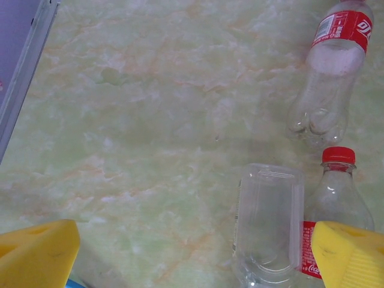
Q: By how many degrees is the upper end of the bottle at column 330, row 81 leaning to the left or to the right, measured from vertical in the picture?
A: right by 18°
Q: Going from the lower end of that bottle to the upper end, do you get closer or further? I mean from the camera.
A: further
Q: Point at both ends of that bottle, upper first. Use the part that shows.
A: column 356, row 0 and column 309, row 147
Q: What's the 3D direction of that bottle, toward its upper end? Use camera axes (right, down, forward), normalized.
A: [0.40, -0.89, 0.22]
